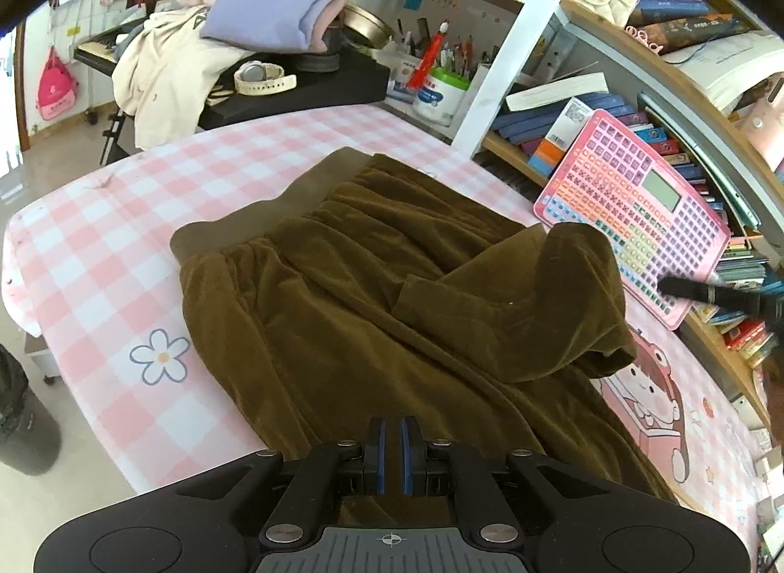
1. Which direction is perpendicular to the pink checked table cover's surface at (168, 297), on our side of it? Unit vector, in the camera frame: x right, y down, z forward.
[0.35, -0.67, -0.66]
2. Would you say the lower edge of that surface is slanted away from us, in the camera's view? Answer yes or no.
No.
